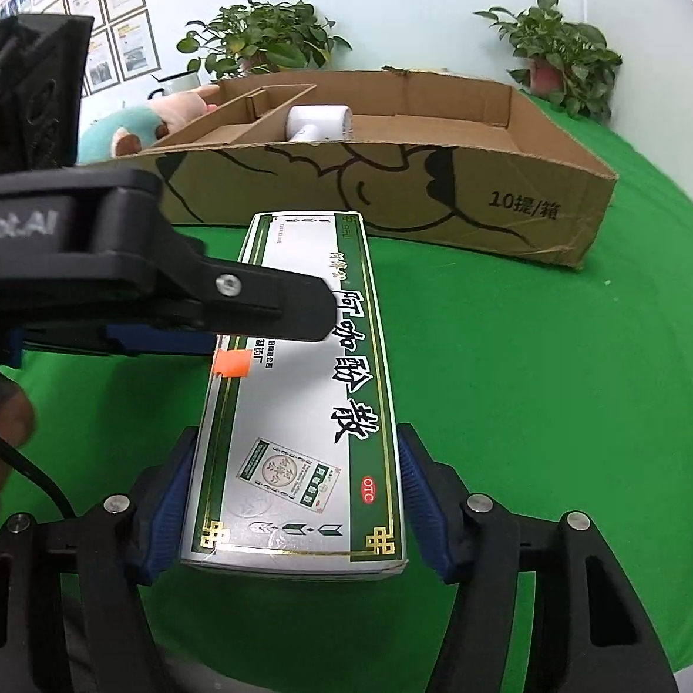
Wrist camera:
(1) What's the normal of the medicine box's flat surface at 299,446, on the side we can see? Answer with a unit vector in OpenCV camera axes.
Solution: [0.08, -0.65, -0.75]
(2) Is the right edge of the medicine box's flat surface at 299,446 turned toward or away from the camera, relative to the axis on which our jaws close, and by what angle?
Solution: 2 degrees toward.
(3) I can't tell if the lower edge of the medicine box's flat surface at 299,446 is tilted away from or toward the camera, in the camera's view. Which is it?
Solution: Toward.
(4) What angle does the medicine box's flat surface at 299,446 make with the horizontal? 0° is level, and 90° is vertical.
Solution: 6 degrees.
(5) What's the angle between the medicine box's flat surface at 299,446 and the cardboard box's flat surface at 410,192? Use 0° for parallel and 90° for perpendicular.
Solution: 85 degrees.
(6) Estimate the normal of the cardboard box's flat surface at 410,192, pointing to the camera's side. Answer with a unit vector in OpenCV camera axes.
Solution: [-0.21, 0.79, -0.58]
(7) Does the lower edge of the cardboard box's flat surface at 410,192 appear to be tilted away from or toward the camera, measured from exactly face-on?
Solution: Away.
